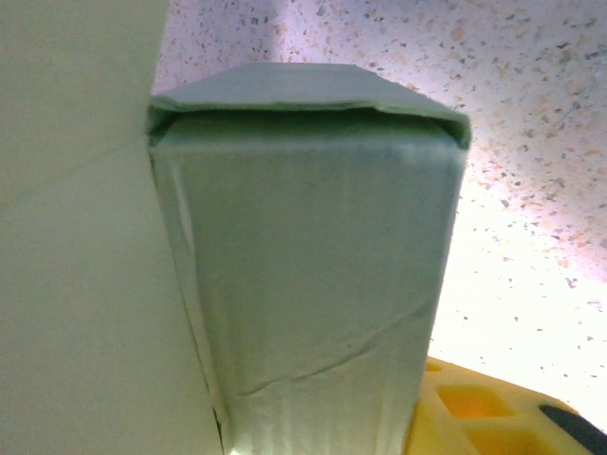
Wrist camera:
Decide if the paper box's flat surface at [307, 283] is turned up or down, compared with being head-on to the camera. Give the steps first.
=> Normal (right, down, forward): x=0.01, y=0.44, z=-0.90
Result: Down
